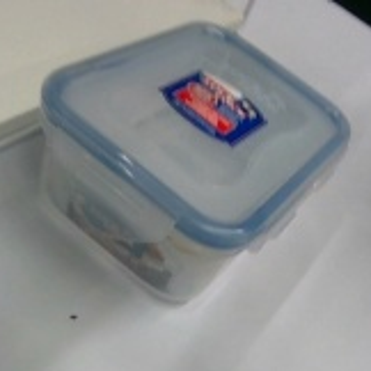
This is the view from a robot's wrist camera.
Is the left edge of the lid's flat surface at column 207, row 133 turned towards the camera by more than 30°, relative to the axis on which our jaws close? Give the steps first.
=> Normal (right, down, forward): x=0.36, y=-0.68, z=-0.64
Line between the fingertips: x=1.00, y=0.01, z=0.04
Result: No.
